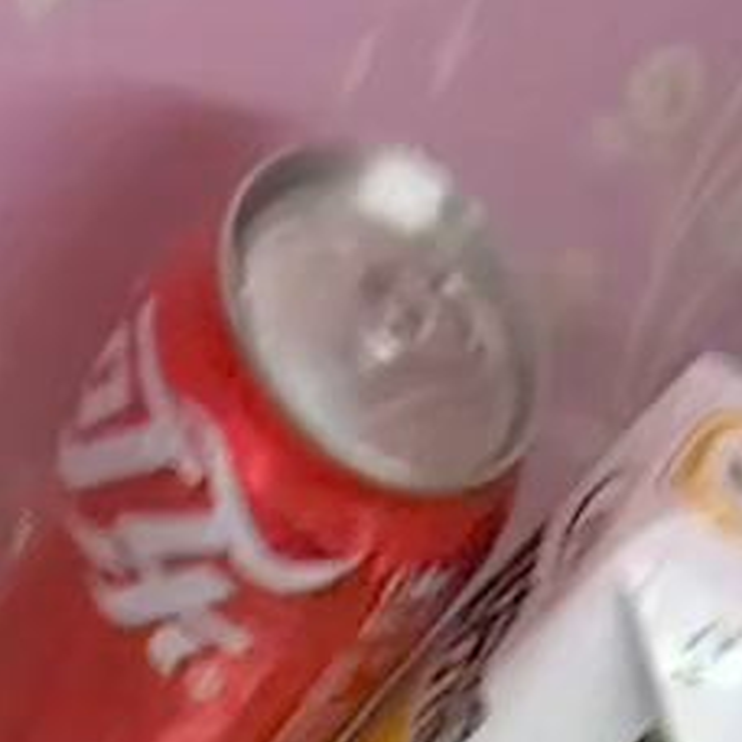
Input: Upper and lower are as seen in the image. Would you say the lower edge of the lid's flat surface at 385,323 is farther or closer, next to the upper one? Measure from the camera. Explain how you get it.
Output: Normal (right, down, forward): (0.45, -0.60, -0.66)
Result: closer
